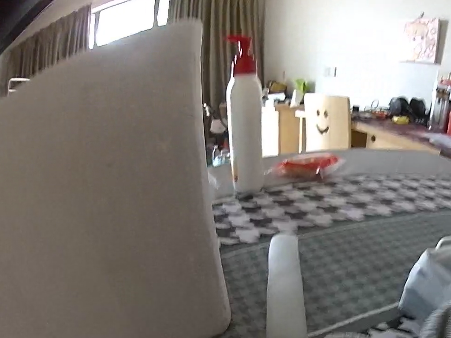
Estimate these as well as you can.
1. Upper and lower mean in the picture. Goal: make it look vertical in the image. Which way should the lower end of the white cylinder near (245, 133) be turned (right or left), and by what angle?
turn it 3 degrees left
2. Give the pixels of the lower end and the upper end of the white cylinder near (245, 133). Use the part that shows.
(249, 193) and (243, 74)
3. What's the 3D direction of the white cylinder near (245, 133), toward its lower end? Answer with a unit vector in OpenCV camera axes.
(0.14, 0.97, 0.18)
